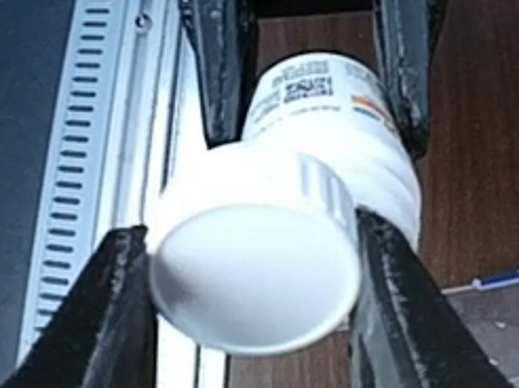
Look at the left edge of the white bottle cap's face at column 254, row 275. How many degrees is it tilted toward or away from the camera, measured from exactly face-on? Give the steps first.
Normal (right, down, forward): x=-0.02, y=0.47, z=-0.88
Result: 2° away
